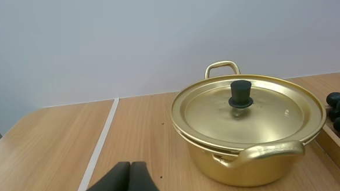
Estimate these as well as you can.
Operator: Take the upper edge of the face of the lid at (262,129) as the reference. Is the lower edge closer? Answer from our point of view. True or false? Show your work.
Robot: Normal (right, down, forward): x=-0.13, y=-0.89, z=-0.43
Result: True.
